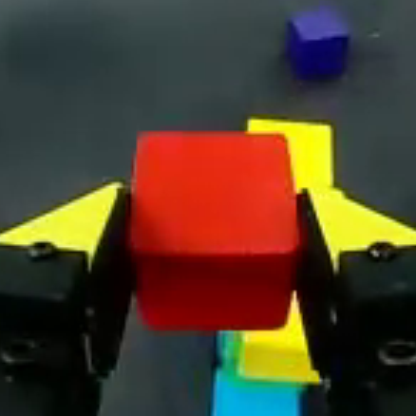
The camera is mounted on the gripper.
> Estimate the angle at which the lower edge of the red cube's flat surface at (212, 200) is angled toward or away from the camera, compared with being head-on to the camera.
Toward by 42°.
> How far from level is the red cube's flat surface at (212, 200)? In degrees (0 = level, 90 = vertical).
6°.
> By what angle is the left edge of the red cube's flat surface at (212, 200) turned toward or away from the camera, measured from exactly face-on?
Toward by 2°.
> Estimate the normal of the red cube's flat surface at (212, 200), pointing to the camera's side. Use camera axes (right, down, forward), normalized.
x=0.02, y=-0.67, z=-0.75
